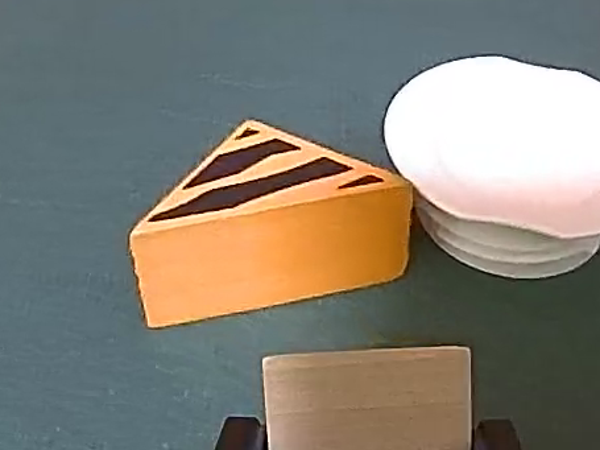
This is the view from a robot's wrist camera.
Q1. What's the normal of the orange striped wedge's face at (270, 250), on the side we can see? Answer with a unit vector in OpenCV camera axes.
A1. (0.24, 0.66, -0.71)

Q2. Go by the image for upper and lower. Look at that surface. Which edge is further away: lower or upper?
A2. The lower edge

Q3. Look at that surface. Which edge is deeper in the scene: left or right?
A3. The right edge

